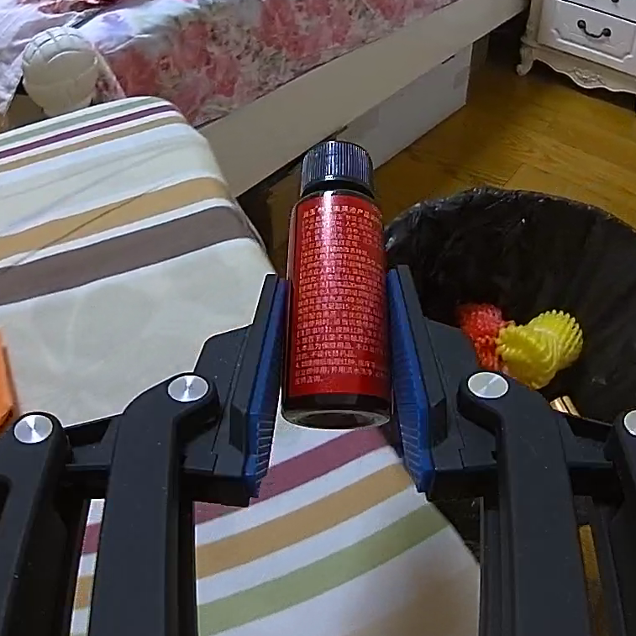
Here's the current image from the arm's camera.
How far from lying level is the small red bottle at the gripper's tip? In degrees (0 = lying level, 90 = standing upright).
15 deg.
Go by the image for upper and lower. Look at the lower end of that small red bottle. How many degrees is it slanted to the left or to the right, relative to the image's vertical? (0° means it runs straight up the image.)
1 deg right.
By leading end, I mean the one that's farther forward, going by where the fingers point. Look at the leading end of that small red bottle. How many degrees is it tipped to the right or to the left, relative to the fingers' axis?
1 deg left.
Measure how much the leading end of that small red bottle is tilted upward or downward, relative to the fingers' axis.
36 deg up.
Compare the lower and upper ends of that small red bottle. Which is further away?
Upper.
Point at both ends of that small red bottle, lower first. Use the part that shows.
x=339, y=429 and x=335, y=140
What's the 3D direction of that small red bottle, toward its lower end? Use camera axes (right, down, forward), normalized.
x=0.00, y=0.93, z=-0.36
